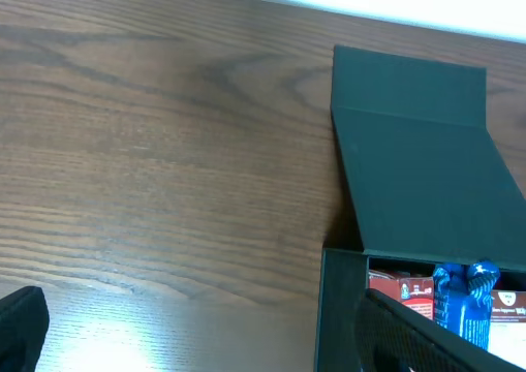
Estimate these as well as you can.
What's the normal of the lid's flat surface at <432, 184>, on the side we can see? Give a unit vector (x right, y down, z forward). x=0.29, y=-0.54, z=-0.79
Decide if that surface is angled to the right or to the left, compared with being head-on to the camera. right
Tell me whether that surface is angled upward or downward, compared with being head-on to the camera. up
